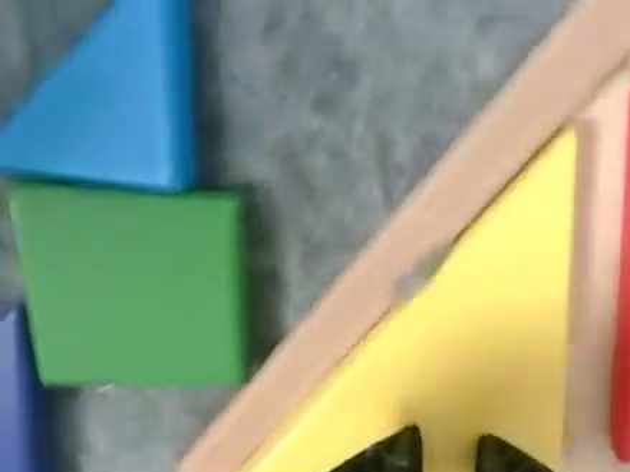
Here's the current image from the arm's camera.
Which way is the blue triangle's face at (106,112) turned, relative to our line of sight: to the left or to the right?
to the left
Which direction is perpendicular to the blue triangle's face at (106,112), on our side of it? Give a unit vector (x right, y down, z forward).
[-0.23, 0.21, -0.95]
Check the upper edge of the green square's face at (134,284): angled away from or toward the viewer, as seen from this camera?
toward the viewer
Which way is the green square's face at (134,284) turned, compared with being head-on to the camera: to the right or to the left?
to the left
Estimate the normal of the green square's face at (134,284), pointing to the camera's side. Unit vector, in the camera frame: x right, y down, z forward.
[-0.12, 0.26, -0.96]
